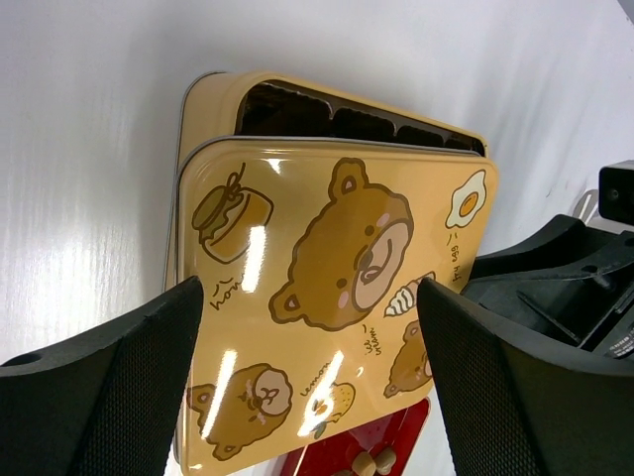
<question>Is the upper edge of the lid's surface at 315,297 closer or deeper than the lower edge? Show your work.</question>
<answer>Normal (right, down, forward): (0.49, 0.38, -0.78)
Result: Closer.</answer>
